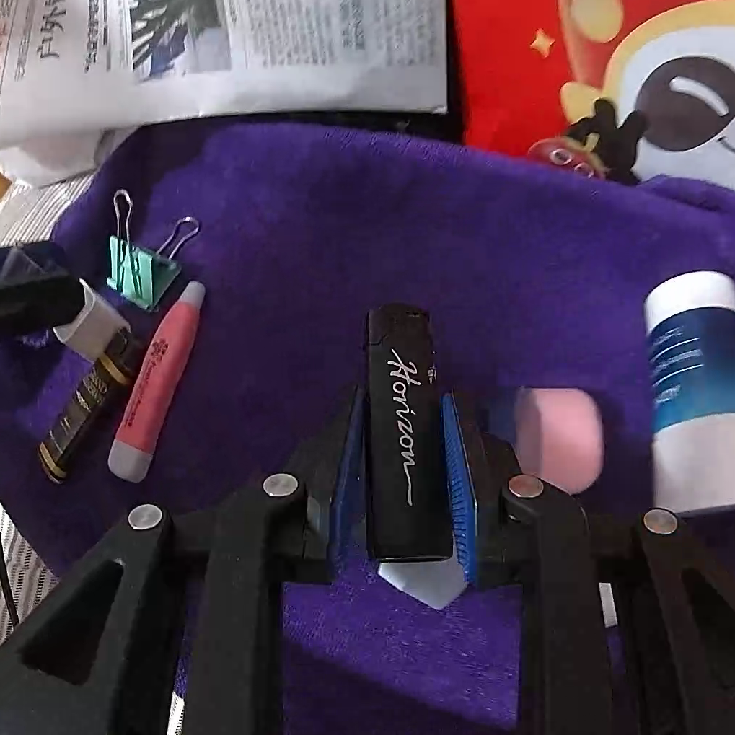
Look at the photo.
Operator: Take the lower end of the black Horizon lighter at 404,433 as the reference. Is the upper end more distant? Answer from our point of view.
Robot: Yes.
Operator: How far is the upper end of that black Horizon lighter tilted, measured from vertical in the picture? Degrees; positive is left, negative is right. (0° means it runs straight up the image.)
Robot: 4
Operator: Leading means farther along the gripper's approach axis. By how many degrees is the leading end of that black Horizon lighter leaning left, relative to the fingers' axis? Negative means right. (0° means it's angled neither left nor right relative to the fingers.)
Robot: 4
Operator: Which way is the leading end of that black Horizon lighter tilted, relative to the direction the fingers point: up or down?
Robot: Up.
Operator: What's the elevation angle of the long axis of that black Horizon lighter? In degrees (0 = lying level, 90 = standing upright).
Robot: 11 degrees.
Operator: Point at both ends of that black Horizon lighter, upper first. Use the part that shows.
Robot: 394,304 and 413,562
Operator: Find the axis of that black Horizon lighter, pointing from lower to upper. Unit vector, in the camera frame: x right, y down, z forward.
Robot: (-0.01, -0.83, 0.55)
